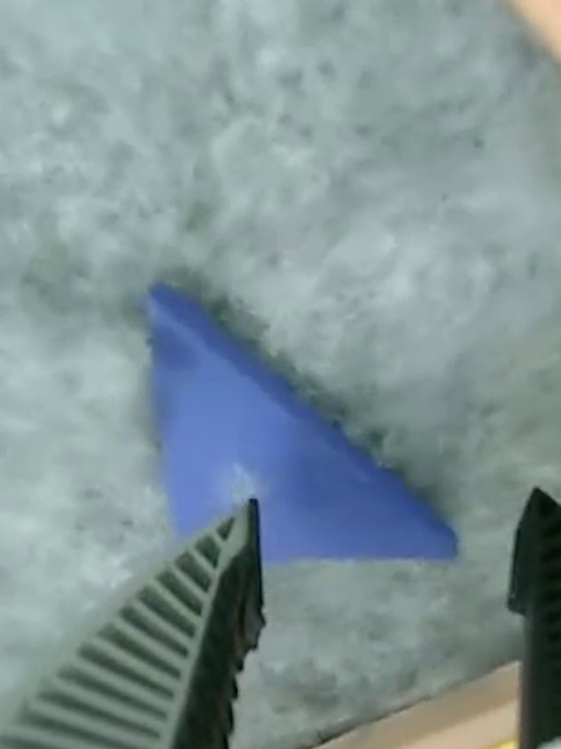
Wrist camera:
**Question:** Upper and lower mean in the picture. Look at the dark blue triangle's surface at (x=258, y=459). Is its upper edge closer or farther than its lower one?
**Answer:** Closer

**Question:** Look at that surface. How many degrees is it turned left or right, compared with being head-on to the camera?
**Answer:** Left by 6°

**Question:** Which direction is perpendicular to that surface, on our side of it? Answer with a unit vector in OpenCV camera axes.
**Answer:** x=-0.07, y=0.41, z=-0.91

